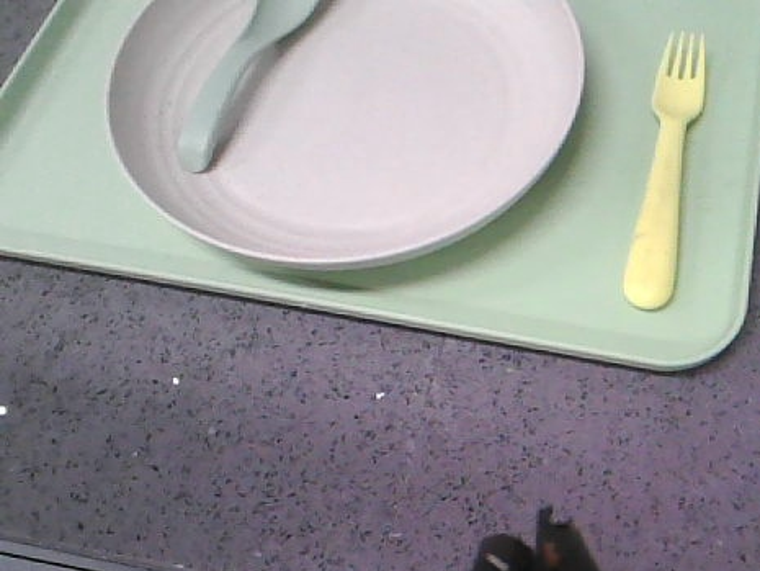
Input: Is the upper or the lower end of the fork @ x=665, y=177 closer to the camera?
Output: the lower end
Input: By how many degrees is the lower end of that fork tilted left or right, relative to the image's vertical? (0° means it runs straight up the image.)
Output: 9 degrees left
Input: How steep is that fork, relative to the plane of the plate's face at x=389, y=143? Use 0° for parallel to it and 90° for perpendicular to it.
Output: 3 degrees
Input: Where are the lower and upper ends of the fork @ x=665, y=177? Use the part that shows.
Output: x=644, y=309 and x=687, y=33
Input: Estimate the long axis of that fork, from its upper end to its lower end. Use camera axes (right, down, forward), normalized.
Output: [-0.28, 0.81, -0.51]
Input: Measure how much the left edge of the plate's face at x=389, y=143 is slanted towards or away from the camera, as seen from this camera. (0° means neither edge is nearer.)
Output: 11 degrees away from the camera
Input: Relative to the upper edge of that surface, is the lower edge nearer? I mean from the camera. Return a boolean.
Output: true
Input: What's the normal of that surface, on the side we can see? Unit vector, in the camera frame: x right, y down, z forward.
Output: [-0.17, -0.52, -0.84]
